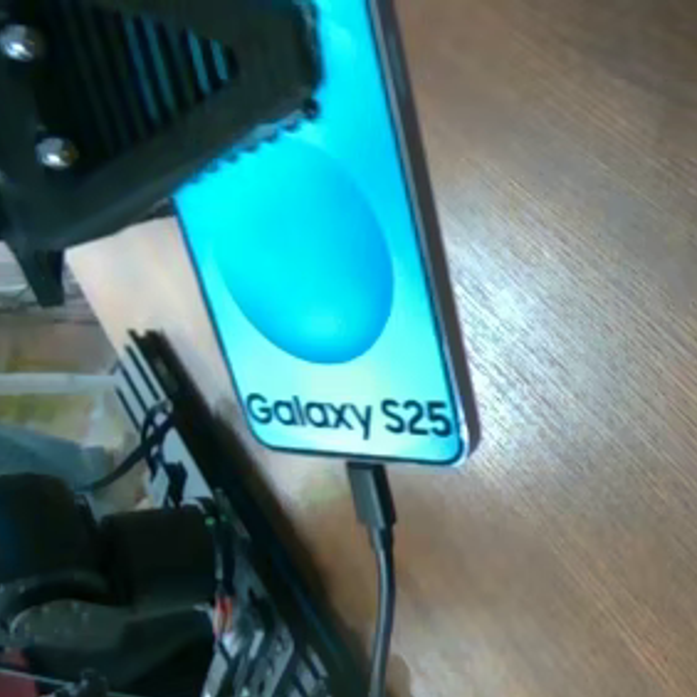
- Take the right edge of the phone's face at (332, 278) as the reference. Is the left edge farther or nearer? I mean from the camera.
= farther
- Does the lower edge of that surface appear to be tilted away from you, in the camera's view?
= yes
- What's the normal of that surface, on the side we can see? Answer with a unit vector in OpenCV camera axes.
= (-0.59, 0.35, -0.73)
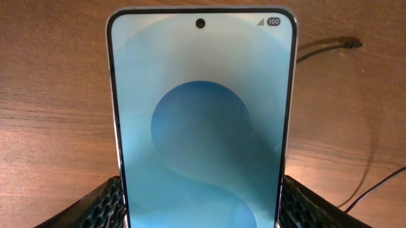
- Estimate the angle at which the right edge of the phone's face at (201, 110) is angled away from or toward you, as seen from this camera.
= 1 deg away
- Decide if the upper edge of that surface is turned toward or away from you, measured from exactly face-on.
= toward
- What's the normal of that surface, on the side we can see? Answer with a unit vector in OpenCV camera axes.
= (0.02, 0.24, -0.97)
